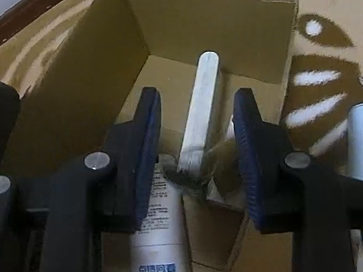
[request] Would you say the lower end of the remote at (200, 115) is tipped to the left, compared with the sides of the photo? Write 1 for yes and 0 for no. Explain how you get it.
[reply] Ends: lower (187, 177); upper (213, 51)
Result: 1
